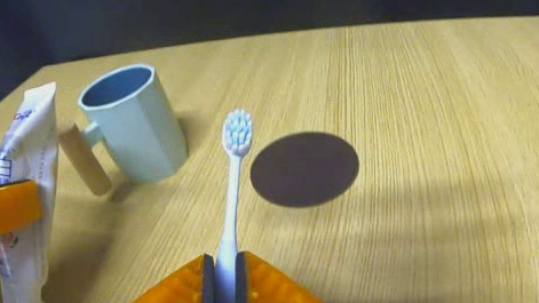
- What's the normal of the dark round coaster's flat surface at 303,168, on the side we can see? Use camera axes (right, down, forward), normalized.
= x=-0.18, y=-0.72, z=-0.67
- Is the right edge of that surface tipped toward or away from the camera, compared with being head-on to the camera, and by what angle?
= Toward the camera by 9 degrees.
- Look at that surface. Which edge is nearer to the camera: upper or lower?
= The lower edge.
